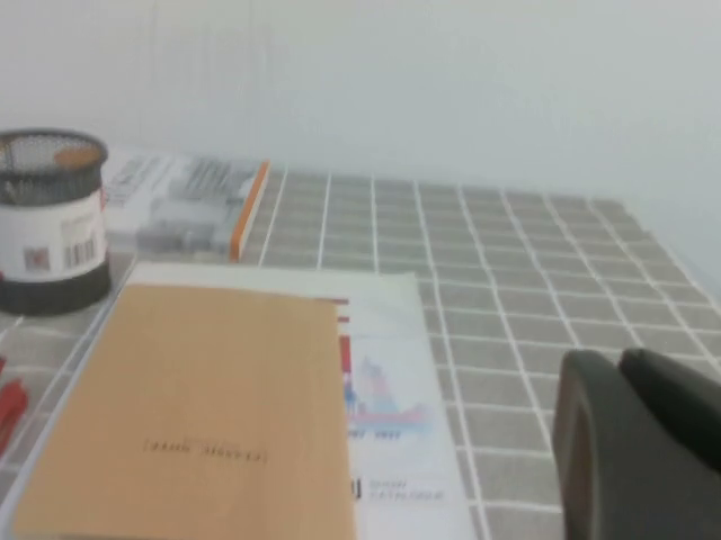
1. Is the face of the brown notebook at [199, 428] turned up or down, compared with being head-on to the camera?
up
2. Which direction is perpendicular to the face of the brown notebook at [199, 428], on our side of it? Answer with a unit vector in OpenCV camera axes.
x=0.18, y=-0.87, z=-0.45
